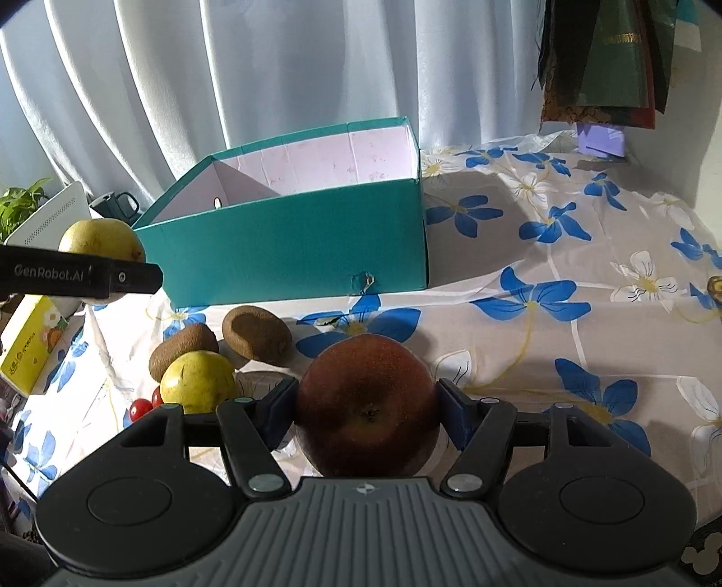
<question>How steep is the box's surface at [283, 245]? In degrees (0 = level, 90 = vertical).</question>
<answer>90°.</answer>
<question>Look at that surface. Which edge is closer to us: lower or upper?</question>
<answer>The upper edge.</answer>
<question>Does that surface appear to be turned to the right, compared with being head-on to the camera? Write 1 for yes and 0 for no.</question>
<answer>0</answer>
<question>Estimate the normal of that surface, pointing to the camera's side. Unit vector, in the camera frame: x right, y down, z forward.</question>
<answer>x=-0.08, y=0.69, z=-0.72</answer>
